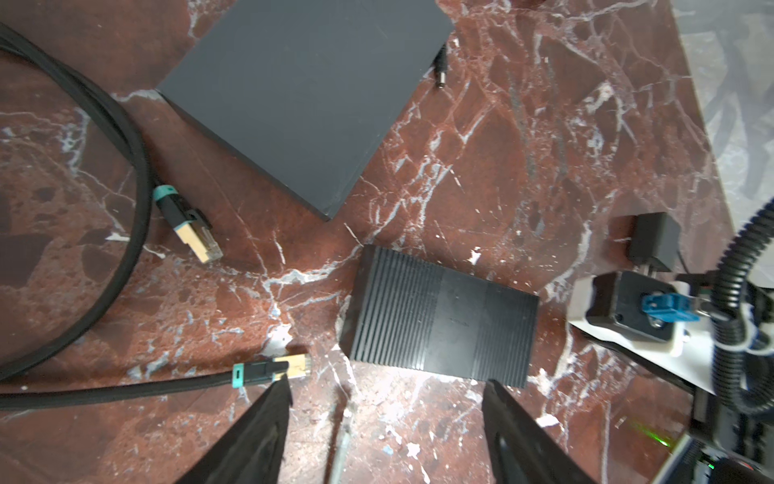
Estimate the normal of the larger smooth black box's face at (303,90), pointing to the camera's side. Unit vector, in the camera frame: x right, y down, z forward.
x=0.36, y=-0.03, z=-0.93
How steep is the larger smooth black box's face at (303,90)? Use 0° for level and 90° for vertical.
0°.
